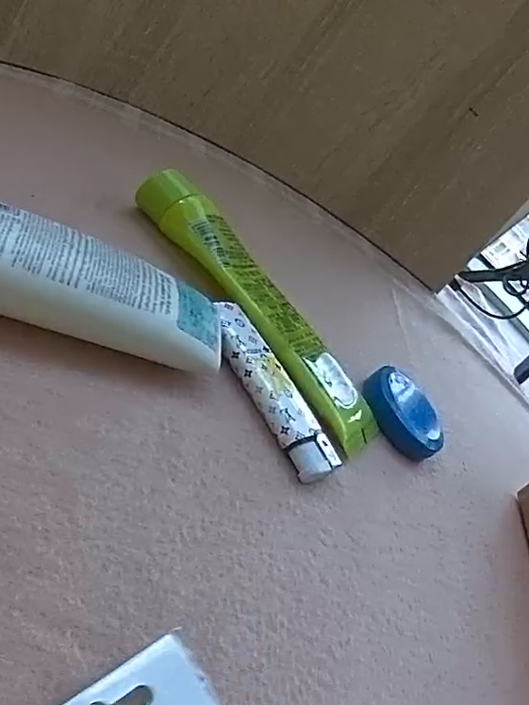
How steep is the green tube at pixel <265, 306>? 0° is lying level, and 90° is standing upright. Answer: 5 degrees
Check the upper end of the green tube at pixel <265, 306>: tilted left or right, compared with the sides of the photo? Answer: left
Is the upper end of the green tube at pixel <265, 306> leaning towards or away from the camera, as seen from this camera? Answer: away from the camera
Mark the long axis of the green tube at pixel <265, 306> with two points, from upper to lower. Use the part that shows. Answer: <148, 177> and <366, 448>
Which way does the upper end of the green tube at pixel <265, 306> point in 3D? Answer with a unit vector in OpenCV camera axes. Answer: (-0.58, -0.81, 0.11)
